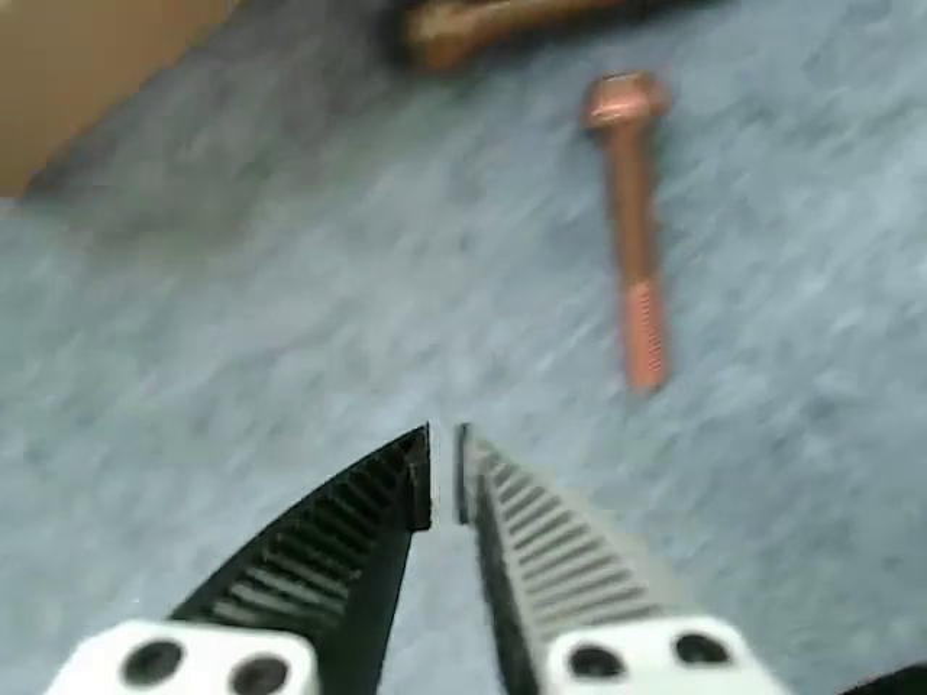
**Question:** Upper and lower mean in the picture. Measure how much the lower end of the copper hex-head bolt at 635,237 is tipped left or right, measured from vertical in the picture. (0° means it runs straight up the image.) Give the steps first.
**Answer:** Ends: lower 650,390; upper 621,73
Result: 5 degrees right.

